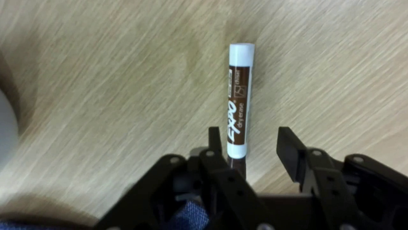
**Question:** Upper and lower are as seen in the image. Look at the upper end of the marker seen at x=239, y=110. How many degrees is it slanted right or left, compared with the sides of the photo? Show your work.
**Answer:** Ends: upper x=242, y=43; lower x=235, y=177
Result: right by 3°

